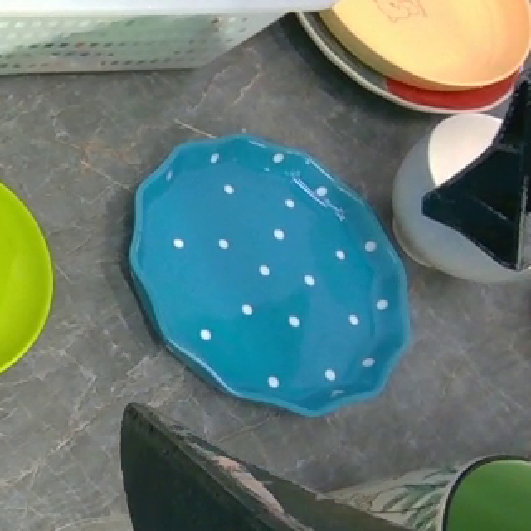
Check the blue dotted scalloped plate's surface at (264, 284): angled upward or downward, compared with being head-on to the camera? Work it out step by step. Normal (right, down, forward): (0.56, -0.41, -0.72)
Result: up
